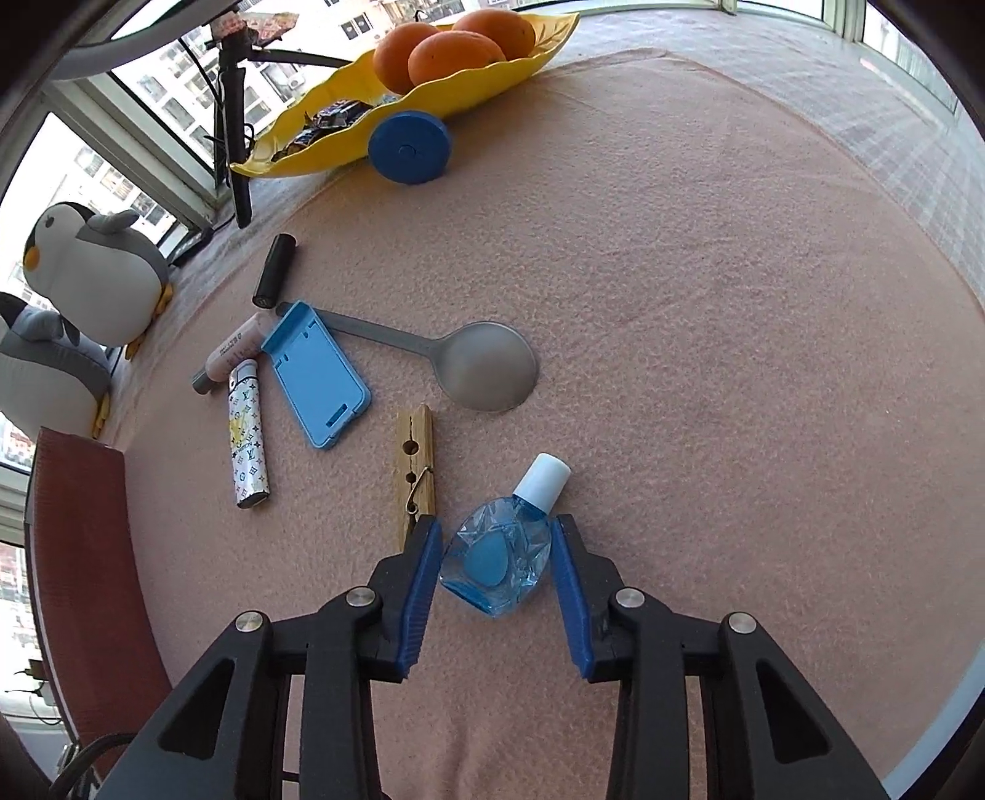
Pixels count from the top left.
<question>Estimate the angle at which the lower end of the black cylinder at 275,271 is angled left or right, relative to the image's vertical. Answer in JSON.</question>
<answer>{"direction": "left", "degrees": 18}</answer>
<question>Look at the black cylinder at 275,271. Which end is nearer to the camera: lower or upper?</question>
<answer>lower</answer>
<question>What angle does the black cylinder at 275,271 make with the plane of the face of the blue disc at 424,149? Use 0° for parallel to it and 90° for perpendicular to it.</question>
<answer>77 deg</answer>
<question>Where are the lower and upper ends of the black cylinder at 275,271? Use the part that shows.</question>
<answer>263,309 and 288,234</answer>
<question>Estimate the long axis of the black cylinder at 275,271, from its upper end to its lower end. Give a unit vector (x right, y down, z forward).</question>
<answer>x=-0.01, y=0.95, z=-0.30</answer>
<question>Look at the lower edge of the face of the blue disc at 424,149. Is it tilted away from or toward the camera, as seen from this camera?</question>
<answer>away</answer>
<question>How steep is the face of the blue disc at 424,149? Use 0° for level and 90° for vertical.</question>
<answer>79 deg</answer>
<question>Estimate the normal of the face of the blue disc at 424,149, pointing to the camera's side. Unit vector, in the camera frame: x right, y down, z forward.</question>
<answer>x=-0.04, y=0.86, z=-0.51</answer>
